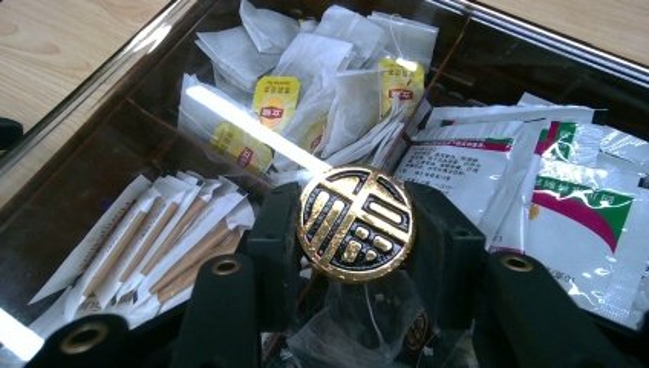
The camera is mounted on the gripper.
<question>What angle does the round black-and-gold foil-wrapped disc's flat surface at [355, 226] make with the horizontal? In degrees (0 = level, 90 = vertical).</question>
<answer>4 degrees</answer>
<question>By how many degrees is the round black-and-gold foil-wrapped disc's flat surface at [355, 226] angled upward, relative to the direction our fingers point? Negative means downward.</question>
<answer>39</answer>
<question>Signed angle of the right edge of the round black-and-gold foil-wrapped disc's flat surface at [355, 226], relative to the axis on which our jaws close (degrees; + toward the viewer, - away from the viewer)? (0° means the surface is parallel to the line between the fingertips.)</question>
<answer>3</answer>
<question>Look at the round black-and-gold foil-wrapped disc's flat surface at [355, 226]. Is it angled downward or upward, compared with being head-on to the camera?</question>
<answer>up</answer>
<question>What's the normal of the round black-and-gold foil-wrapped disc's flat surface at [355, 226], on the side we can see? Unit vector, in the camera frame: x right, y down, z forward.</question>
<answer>[-0.05, -0.35, -0.93]</answer>
